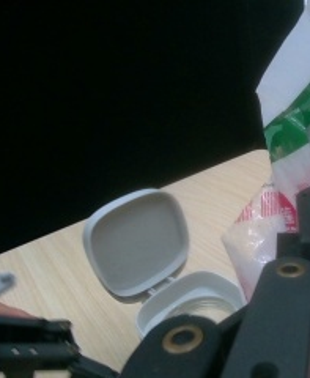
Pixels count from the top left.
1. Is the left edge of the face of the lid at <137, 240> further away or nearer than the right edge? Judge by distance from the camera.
Nearer
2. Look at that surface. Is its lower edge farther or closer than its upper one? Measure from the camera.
Farther
